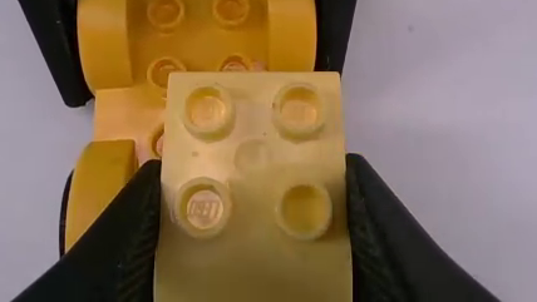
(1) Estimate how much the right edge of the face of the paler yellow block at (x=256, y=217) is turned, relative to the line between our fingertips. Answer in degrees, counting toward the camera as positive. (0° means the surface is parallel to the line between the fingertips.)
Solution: 0
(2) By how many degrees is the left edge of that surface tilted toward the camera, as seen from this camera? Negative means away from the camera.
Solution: 0
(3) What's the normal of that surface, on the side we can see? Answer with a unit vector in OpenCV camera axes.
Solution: [0.02, -0.07, -1.00]
